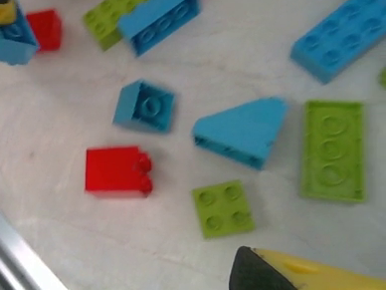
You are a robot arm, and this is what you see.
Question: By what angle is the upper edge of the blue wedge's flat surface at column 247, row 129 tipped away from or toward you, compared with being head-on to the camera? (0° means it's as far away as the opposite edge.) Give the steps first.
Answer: Normal (right, down, forward): [-0.07, -0.28, -0.96]
Result: away by 19°

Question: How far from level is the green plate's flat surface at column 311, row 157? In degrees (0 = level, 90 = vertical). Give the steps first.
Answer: Normal (right, down, forward): [-0.12, -0.29, -0.95]
Up: [-0.07, -0.29, -0.96]
Result: 3°

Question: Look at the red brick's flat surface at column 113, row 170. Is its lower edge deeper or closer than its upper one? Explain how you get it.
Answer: Normal (right, down, forward): [-0.06, -0.27, -0.96]
Result: closer

